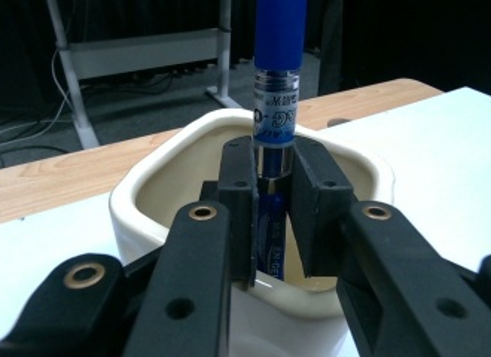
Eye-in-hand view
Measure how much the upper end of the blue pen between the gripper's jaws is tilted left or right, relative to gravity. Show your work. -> Ends: upper [281, 0]; lower [269, 278]
Axis, lower to upper (right, down, forward): (-0.01, -0.86, -0.51)
Up: (0.06, -0.78, -0.62)
Result: 5° left
